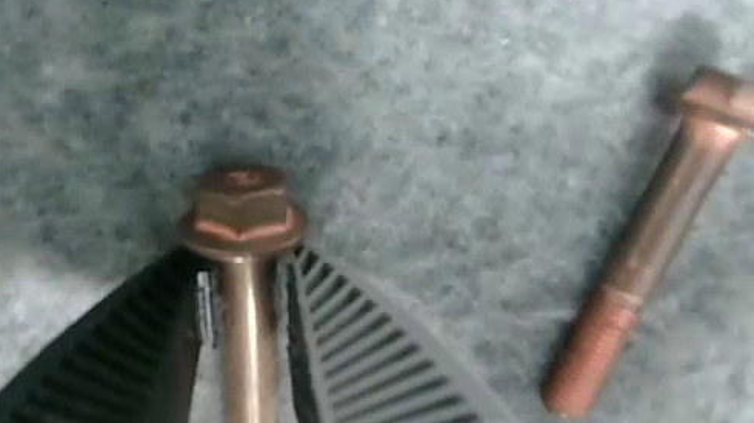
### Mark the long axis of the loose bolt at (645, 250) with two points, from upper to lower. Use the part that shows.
(737, 75) and (558, 415)

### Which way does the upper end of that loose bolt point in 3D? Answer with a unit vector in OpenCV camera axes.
(0.40, -0.90, -0.20)

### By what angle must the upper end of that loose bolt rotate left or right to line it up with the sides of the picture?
turn it left by 28 degrees

